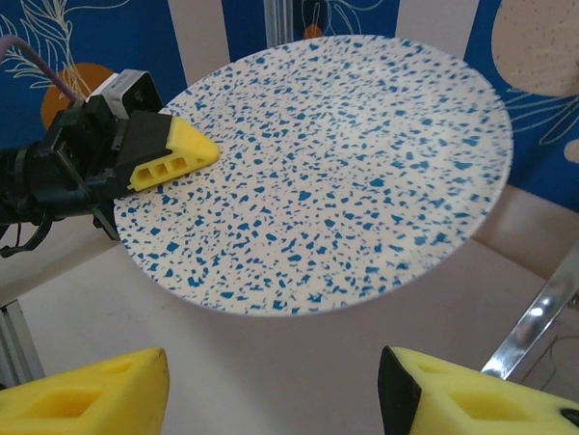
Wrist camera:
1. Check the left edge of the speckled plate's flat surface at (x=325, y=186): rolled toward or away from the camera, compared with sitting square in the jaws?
away from the camera
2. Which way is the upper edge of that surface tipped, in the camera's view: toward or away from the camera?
away from the camera
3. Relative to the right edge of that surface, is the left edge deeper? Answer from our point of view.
yep
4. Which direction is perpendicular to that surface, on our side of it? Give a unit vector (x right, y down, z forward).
[-0.18, -0.63, -0.76]
